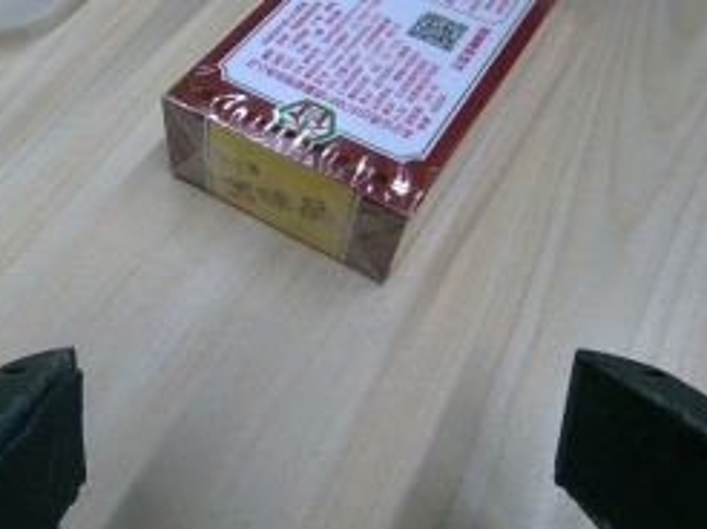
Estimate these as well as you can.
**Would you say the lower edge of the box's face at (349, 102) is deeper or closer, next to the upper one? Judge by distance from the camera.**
closer

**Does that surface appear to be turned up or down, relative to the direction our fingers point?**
up

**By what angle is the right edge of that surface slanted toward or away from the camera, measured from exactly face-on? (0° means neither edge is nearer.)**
away by 11 degrees

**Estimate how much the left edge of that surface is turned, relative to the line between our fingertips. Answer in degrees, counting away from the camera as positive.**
-2

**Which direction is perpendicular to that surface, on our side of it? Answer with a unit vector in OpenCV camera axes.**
[0.15, -0.55, -0.82]

